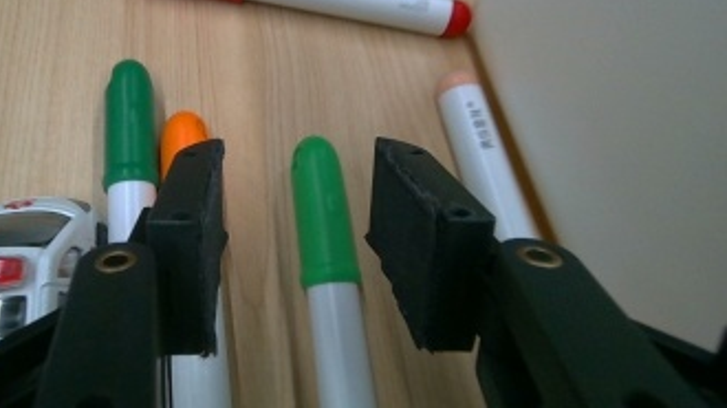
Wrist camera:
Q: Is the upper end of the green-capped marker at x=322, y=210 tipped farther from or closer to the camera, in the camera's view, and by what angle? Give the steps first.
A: Ends: upper x=312, y=137; lower x=333, y=286
Axis, lower to upper (right, down, forward): (-0.16, -0.92, 0.35)
Result: 21 degrees farther.
